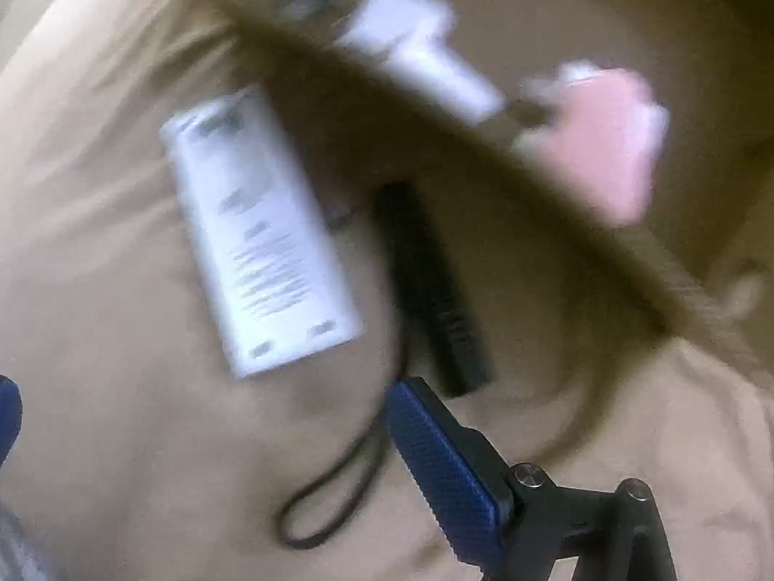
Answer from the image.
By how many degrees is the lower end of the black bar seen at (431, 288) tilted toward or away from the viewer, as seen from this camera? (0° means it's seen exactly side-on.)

9° toward

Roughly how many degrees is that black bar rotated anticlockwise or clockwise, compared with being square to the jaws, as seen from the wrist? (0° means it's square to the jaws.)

19° anticlockwise

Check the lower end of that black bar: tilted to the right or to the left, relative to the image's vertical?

right

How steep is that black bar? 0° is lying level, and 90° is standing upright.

0°

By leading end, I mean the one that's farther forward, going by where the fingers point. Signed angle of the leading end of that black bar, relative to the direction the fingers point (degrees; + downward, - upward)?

-51

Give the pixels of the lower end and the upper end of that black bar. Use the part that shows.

(471, 393) and (385, 187)

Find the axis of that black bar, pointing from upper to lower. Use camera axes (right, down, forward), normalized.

[0.38, 0.90, -0.19]

